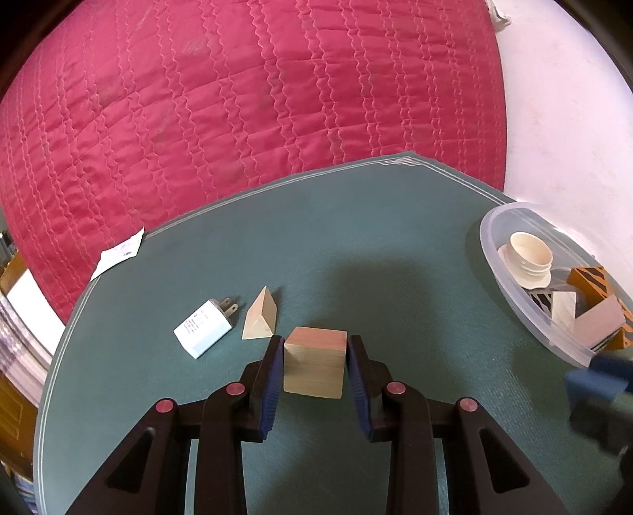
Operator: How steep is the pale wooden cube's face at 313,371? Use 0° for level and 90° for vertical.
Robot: 54°
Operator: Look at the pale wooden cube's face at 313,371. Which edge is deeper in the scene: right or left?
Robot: Left
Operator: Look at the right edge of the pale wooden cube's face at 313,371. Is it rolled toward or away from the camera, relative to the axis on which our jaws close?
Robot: Toward
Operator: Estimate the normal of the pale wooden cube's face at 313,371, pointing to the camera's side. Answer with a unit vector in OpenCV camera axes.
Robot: x=-0.23, y=0.03, z=-0.97
